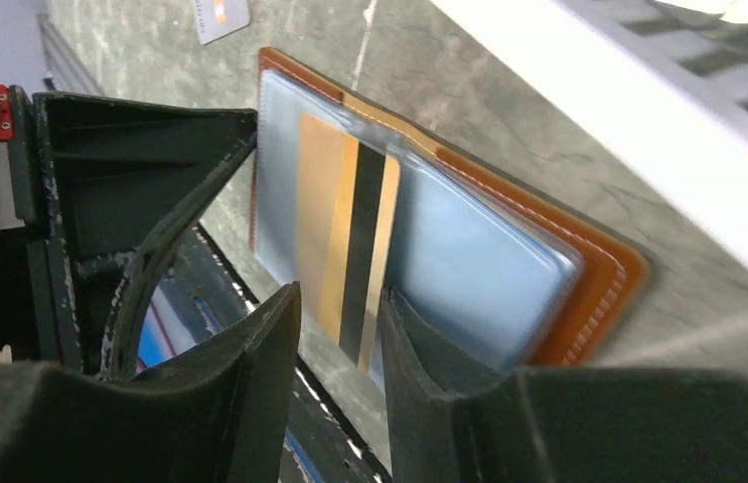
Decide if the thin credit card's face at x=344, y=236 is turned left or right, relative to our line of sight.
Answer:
Left.
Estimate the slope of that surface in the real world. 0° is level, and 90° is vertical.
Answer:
2 degrees.
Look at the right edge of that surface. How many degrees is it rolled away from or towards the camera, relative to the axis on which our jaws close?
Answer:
Towards by 50 degrees.
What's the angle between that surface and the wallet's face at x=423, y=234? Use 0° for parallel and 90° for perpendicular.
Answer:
3 degrees.
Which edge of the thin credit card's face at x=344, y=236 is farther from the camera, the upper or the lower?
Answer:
Lower.
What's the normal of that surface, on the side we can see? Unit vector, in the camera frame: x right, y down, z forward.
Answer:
[-0.75, 0.27, -0.61]
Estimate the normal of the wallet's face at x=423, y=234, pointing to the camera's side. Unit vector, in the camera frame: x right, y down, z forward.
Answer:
[-0.72, 0.25, -0.65]
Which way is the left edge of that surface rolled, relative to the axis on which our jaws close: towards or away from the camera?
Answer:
Away.
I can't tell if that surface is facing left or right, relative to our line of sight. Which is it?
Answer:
Left.
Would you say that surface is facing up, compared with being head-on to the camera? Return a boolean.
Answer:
False
